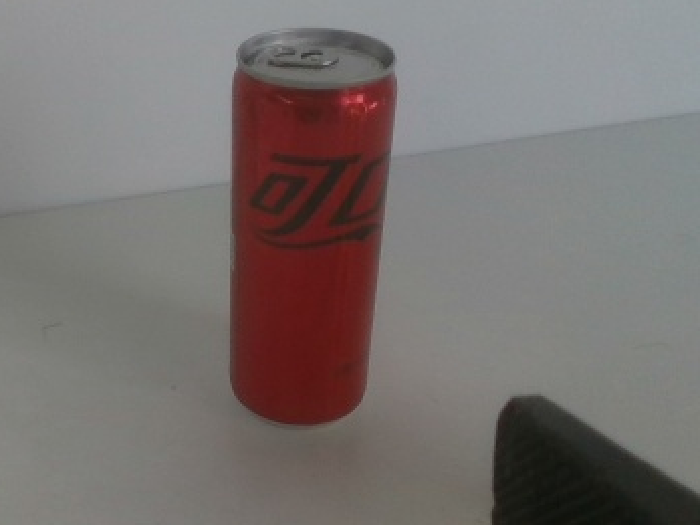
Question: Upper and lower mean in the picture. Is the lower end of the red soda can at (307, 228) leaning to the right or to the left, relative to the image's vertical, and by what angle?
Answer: Left by 3 degrees

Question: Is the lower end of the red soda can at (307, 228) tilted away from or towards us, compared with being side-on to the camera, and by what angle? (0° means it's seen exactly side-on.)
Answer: Away by 36 degrees

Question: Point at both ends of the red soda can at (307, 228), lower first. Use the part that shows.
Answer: (296, 424) and (318, 29)

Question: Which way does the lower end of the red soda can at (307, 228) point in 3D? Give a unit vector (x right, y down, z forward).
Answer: [-0.07, 0.80, 0.59]

